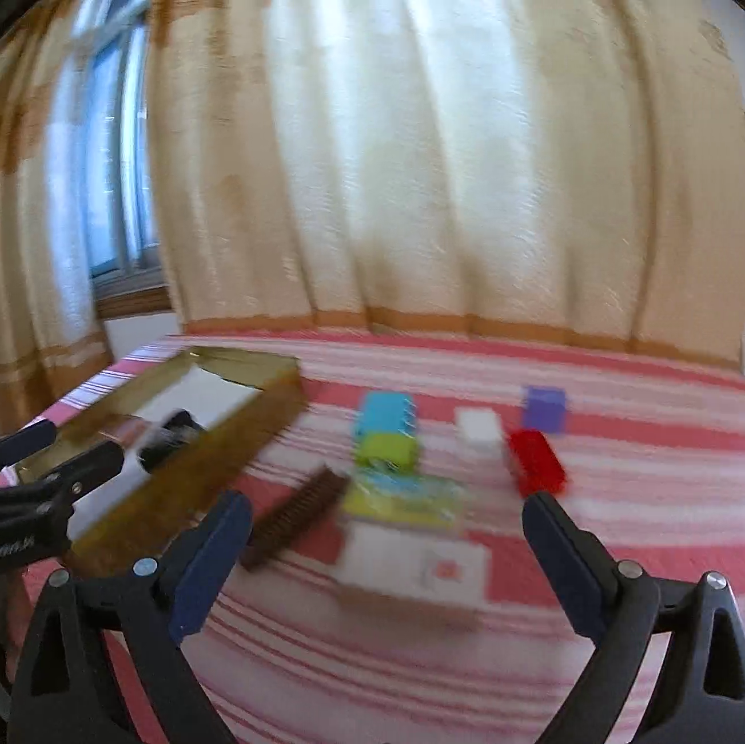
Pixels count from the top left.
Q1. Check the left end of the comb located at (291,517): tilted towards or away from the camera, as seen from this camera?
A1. Towards

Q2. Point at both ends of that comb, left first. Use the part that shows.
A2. (240,564) and (342,470)

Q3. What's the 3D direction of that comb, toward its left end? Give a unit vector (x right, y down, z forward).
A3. x=-0.56, y=0.40, z=-0.72

